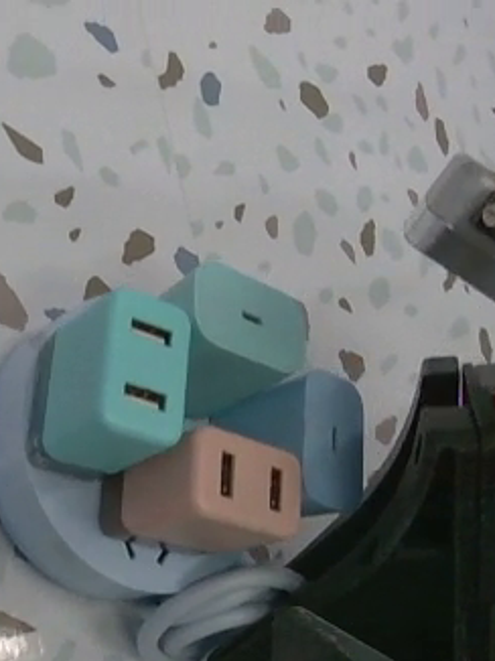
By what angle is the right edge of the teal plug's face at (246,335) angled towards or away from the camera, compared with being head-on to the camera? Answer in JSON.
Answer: {"direction": "away", "degrees": 47}
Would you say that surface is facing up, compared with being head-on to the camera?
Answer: Yes
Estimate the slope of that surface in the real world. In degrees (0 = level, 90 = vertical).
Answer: 6°
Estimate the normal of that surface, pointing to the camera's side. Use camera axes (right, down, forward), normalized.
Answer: (0.69, -0.33, -0.65)
